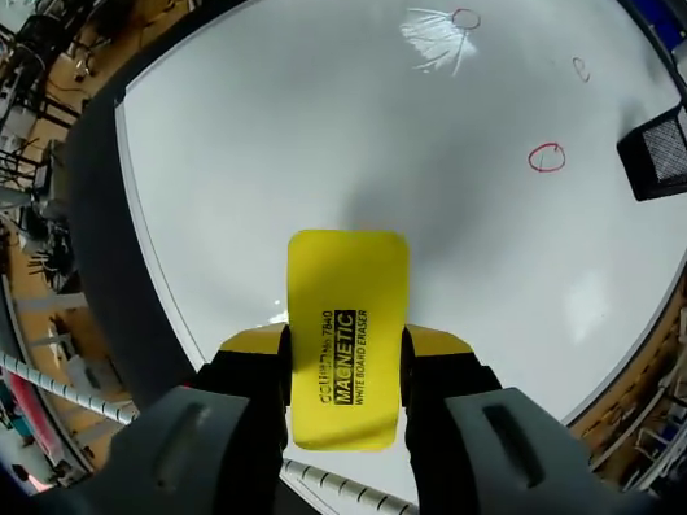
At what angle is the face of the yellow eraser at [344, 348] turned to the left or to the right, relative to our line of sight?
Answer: 2° to the right
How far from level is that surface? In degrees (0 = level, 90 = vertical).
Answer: 6°
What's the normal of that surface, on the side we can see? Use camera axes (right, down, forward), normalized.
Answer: [0.02, 0.04, -1.00]
